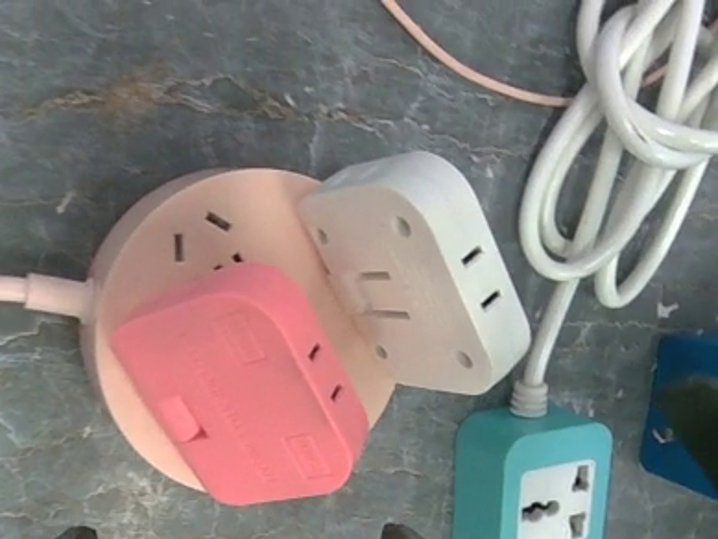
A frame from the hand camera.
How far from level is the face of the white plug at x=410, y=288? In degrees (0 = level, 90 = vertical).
76°
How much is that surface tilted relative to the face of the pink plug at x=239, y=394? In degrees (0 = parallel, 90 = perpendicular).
30°
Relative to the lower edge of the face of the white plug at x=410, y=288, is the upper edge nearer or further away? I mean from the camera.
nearer
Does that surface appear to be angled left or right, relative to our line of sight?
left
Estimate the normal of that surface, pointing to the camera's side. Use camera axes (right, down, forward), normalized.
[-0.66, 0.51, -0.55]
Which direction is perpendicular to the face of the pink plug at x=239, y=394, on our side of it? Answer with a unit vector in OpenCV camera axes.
[-0.25, 0.45, -0.86]
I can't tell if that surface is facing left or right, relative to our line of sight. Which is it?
left
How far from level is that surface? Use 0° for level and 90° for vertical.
46°
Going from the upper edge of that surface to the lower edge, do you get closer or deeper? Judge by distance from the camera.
deeper
